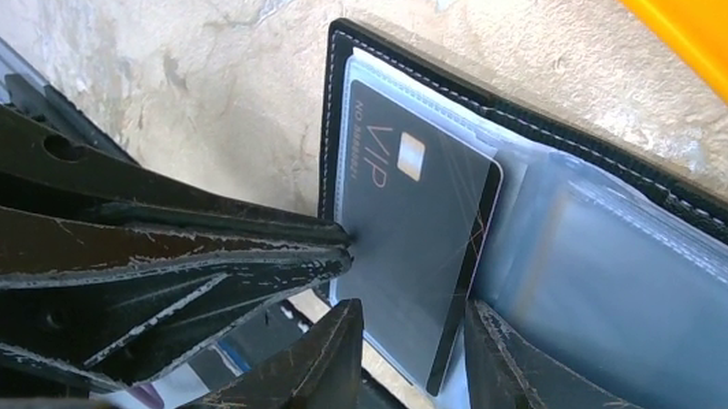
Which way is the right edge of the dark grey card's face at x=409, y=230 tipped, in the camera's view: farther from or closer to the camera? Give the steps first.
Normal (right, down, forward): (-0.74, 0.29, -0.60)
Result: Closer.
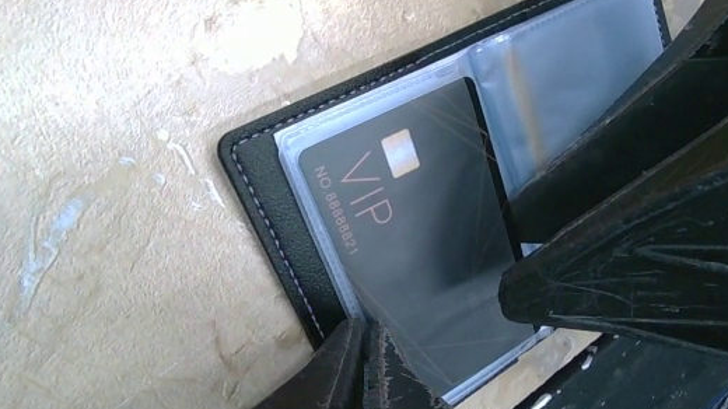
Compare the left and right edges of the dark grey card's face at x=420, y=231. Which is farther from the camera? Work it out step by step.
Normal (right, down, forward): (0.39, 0.06, -0.92)
Result: Right.
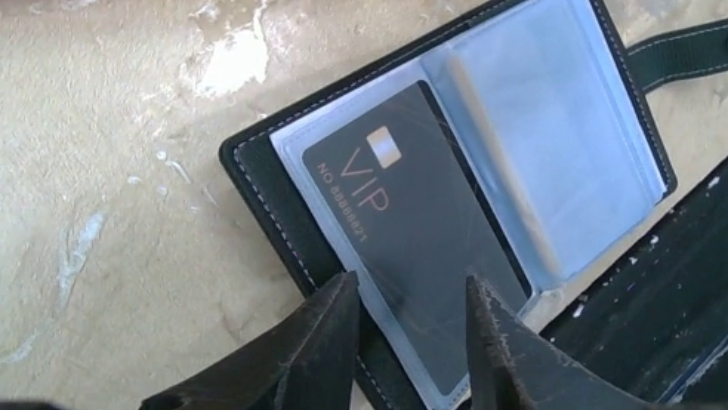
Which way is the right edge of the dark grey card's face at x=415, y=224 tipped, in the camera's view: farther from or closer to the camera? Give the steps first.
Normal (right, down, forward): (0.39, 0.00, -0.92)
Result: Farther.
